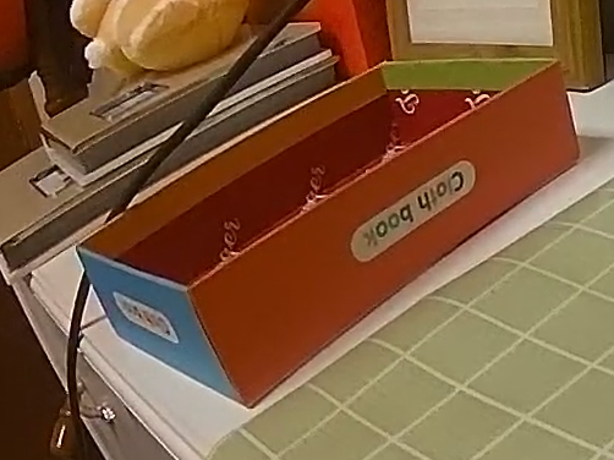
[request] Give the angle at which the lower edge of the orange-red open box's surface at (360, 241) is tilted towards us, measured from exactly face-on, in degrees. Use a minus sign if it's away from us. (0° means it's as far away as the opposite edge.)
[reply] -8
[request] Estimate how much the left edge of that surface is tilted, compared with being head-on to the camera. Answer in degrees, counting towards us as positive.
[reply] 35
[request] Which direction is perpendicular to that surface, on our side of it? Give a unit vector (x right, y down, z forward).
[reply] (0.51, 0.10, -0.85)
